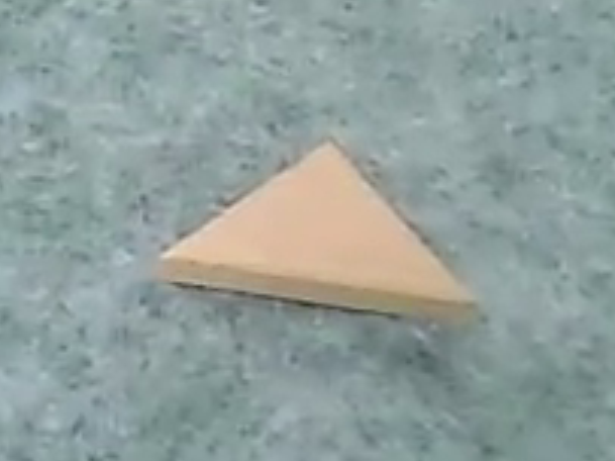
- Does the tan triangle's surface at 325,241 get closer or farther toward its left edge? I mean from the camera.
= Closer.
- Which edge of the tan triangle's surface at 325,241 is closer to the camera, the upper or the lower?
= Lower.
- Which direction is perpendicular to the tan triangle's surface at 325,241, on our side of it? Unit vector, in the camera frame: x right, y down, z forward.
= x=0.20, y=-0.52, z=-0.83
